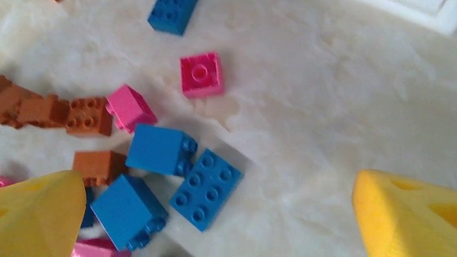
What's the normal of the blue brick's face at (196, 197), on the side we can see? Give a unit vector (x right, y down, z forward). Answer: [-0.15, -0.22, -0.97]
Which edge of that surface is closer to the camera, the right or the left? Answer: Right.
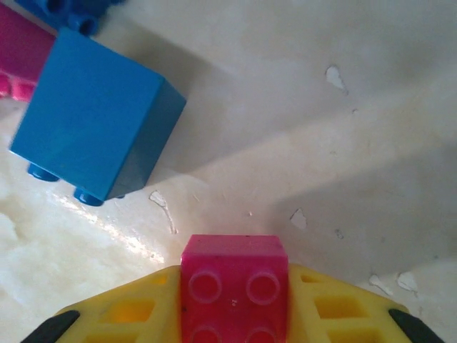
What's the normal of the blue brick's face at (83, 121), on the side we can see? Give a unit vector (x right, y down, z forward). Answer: [-0.03, 0.06, -1.00]
